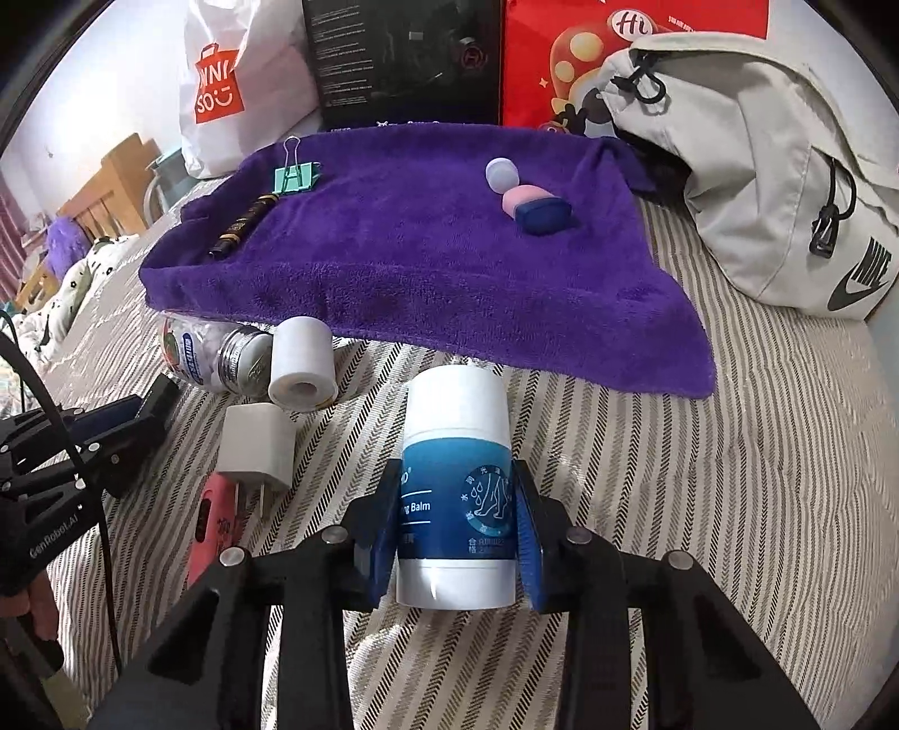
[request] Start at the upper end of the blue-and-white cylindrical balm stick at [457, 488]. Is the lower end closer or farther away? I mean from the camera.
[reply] closer
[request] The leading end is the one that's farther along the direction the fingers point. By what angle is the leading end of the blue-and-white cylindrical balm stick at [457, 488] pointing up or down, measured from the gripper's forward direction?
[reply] 46° up
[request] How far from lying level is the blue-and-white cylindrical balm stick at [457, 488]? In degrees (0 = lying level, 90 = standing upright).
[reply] 2°
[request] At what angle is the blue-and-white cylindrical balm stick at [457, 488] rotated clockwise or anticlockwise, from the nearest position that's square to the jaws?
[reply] 1° clockwise
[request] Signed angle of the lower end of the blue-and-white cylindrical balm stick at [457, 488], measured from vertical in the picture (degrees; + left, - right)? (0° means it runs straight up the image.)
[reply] 1
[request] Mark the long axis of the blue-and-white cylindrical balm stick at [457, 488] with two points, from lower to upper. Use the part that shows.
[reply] [455, 609] and [459, 365]
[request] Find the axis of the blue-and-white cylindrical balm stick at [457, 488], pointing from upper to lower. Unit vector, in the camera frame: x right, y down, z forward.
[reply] x=-0.03, y=0.85, z=-0.52
